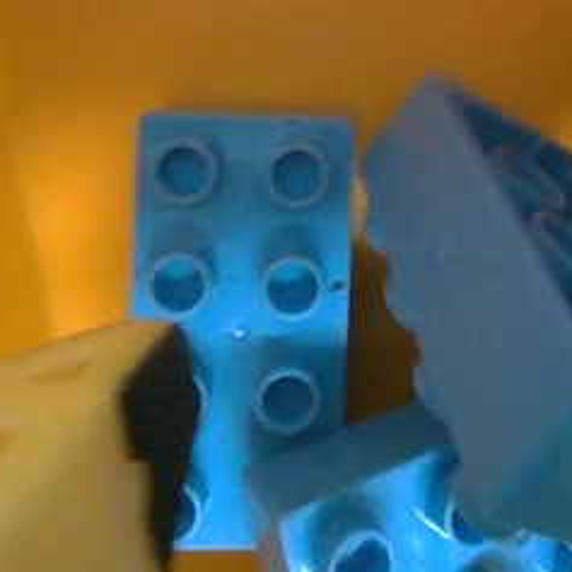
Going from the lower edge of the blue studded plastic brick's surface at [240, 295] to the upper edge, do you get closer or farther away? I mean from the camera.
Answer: closer
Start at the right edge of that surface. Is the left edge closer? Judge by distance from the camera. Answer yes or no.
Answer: no
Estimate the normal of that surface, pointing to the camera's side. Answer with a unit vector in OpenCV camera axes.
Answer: (-0.11, 0.22, -0.97)
